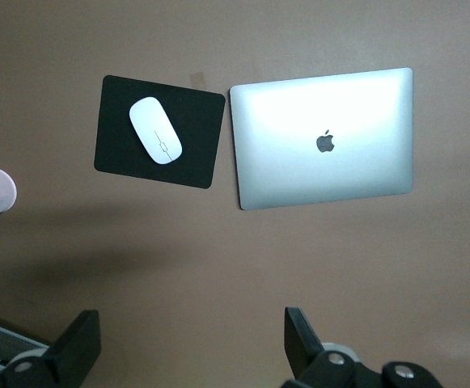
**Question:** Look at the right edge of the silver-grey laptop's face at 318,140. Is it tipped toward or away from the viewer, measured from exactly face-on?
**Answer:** away from the viewer

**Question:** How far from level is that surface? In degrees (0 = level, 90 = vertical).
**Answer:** 1 deg

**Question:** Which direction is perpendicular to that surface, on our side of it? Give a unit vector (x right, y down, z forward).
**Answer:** x=0.07, y=0.17, z=-0.98

